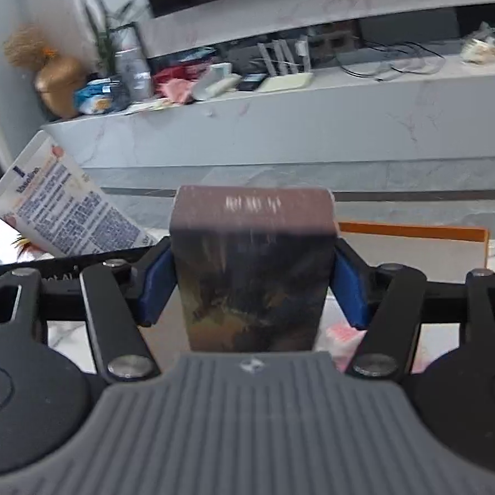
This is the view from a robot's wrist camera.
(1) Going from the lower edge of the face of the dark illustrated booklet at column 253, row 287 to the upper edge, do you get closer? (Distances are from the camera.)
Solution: yes
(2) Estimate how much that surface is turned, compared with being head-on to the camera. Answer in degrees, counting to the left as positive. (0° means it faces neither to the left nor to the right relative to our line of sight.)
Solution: 5
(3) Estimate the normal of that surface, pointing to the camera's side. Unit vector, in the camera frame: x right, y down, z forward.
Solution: x=-0.07, y=0.60, z=-0.80
